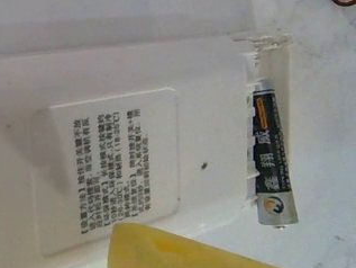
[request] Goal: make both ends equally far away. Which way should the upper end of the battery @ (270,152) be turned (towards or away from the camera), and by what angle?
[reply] Turn it away from the camera by 17°.
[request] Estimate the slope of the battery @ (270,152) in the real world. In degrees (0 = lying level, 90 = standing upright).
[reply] 3°.
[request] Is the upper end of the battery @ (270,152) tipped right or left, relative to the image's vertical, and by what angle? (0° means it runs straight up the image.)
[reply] Left by 6°.
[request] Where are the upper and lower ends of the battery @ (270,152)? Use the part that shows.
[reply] (262,80) and (278,227)
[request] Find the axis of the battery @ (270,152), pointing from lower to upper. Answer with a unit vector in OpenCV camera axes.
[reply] [-0.11, -0.97, -0.23]
